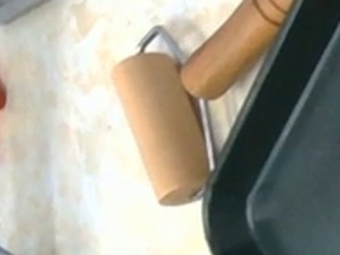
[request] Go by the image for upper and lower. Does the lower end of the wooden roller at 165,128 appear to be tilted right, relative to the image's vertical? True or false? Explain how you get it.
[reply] Ends: lower 190,201; upper 139,53
Result: true
